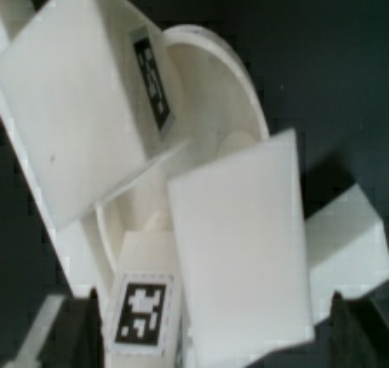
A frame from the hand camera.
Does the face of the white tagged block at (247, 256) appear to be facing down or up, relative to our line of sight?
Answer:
down
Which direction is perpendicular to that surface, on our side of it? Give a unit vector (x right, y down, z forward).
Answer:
(-0.12, 0.33, -0.94)
